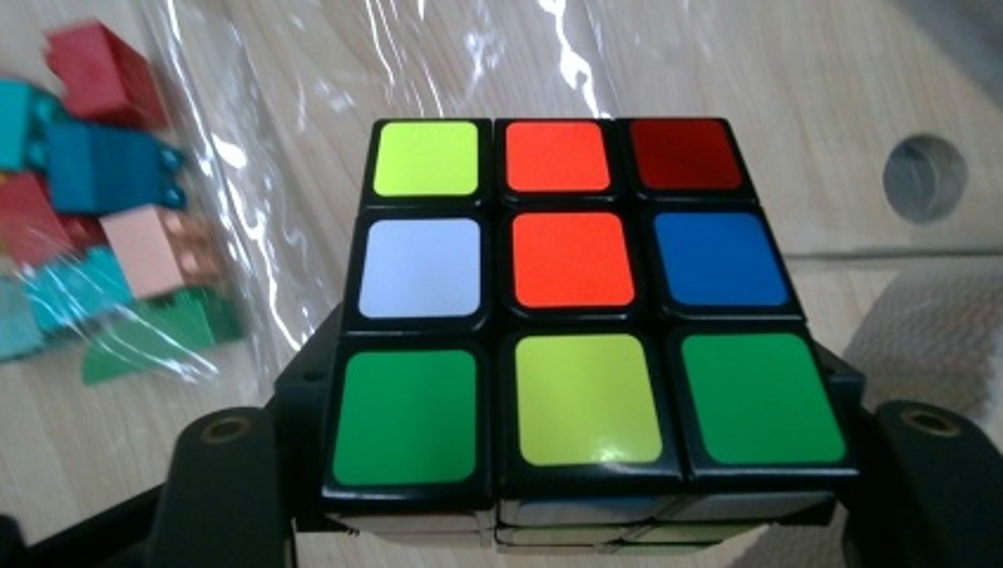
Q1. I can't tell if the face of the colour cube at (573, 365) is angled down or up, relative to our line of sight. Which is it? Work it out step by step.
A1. Normal (right, down, forward): (0.00, -0.53, -0.85)
Result: Up

